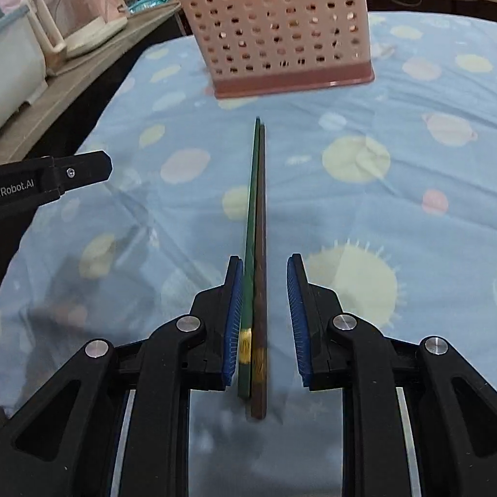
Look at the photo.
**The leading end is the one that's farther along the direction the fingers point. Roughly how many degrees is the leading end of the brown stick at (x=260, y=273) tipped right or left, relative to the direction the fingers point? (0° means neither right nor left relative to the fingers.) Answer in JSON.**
{"direction": "none", "degrees": 0}

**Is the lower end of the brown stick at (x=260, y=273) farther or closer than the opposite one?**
closer

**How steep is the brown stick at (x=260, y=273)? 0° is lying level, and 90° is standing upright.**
0 degrees

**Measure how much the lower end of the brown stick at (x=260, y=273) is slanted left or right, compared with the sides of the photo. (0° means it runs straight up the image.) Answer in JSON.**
{"direction": "left", "degrees": 1}

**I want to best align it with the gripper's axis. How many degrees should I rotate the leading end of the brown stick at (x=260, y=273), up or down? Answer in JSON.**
{"turn": "down", "degrees": 34}

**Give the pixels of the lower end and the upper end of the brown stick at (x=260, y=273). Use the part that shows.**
(x=259, y=419) and (x=262, y=124)

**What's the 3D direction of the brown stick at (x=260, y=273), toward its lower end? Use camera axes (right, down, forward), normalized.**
[-0.03, 0.86, -0.50]

